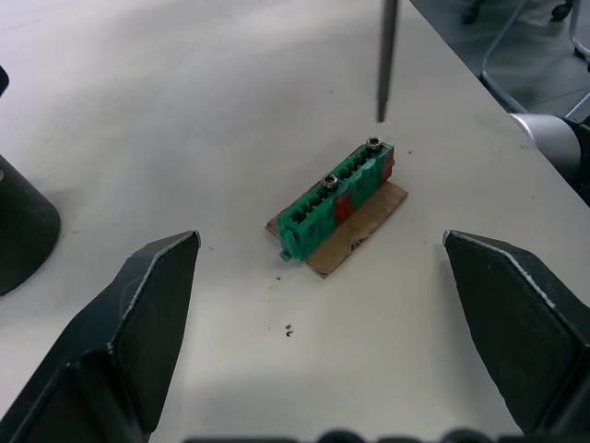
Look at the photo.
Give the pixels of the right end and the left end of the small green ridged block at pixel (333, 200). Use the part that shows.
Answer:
(390, 143) and (278, 253)
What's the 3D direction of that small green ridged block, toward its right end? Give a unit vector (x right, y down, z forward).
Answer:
[0.67, -0.64, 0.38]
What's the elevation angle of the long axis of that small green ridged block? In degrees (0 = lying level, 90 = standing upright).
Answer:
1°
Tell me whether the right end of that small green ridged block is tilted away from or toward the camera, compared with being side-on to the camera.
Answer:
away from the camera
